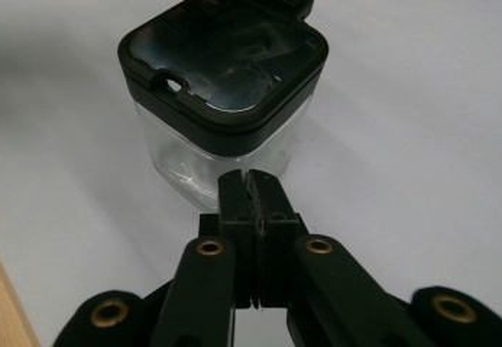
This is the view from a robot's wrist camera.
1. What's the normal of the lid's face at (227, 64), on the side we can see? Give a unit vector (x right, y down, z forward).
x=0.13, y=-0.50, z=-0.86
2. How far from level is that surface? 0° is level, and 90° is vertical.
2°
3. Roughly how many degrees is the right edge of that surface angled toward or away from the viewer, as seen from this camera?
5° away
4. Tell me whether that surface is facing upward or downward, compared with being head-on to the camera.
up
